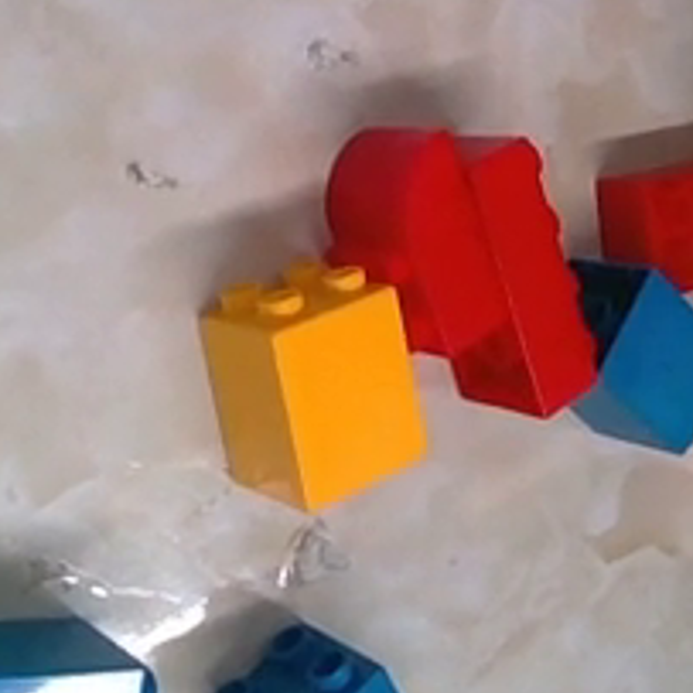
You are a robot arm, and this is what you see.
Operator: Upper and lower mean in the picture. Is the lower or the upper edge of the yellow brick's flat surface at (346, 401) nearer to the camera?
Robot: the upper edge
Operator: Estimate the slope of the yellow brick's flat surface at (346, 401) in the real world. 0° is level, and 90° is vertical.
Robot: 2 degrees
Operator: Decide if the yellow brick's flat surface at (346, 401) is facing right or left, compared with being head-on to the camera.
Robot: right
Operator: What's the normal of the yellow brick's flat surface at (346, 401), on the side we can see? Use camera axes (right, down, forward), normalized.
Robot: [0.52, 0.14, -0.84]
